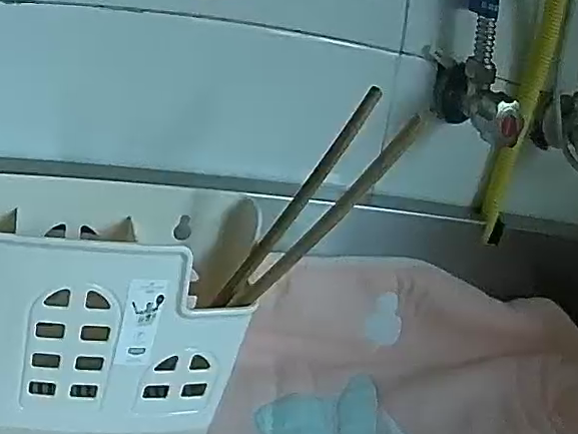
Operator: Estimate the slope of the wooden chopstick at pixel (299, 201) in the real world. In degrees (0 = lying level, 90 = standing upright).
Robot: 54 degrees
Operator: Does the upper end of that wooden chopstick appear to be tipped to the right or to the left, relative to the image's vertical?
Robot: To the right
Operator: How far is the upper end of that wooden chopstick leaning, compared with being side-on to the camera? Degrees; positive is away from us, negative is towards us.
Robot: 6
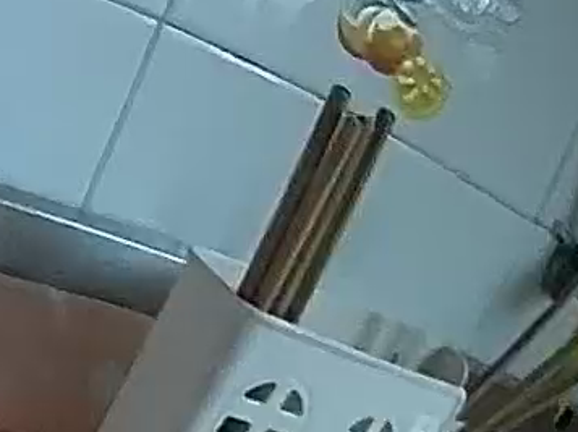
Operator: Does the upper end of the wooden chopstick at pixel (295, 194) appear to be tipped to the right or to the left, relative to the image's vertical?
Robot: To the right
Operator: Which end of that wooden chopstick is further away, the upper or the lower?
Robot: The lower end
